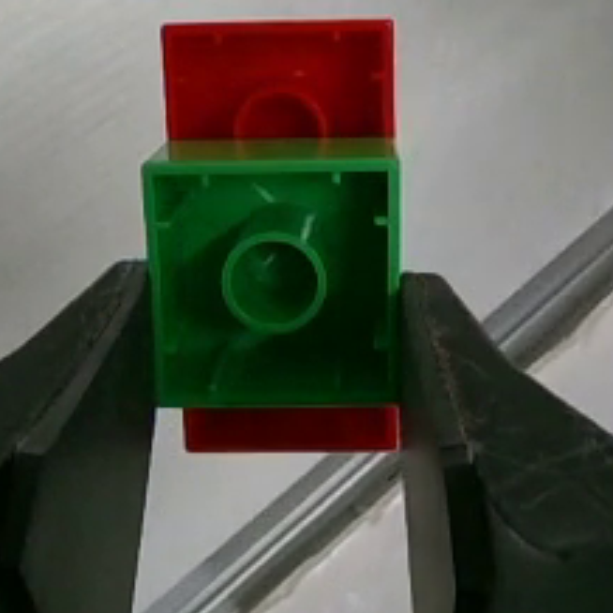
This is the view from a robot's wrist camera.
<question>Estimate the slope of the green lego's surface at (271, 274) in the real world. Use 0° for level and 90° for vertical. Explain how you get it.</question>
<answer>Normal (right, down, forward): x=0.04, y=0.31, z=-0.95
Up: x=0.48, y=0.30, z=-0.83
Result: 26°</answer>
